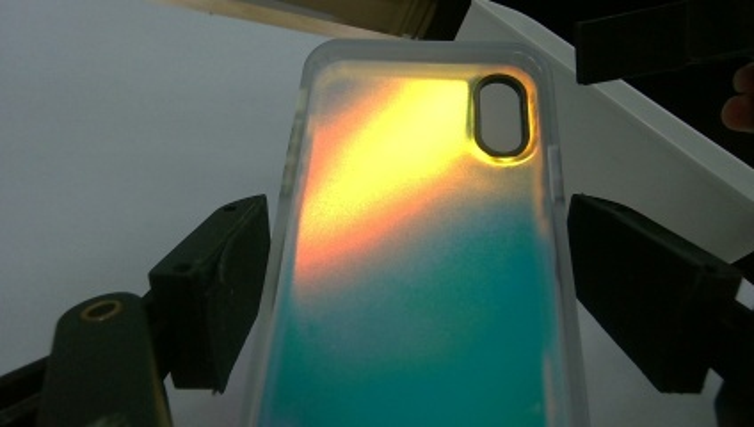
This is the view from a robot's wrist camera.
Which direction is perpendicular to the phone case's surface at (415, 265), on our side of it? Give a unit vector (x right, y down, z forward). (-0.09, -0.32, -0.94)
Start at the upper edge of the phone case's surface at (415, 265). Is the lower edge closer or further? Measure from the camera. Closer.
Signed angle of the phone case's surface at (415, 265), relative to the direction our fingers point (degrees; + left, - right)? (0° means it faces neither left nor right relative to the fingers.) 6
